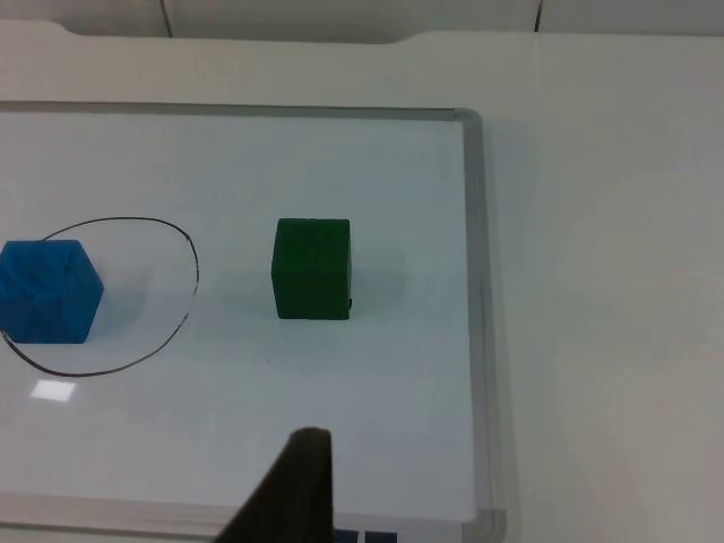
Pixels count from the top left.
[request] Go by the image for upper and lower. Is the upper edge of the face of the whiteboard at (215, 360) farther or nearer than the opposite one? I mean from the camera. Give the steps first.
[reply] Normal (right, down, forward): (-0.04, -0.66, -0.75)
Result: farther
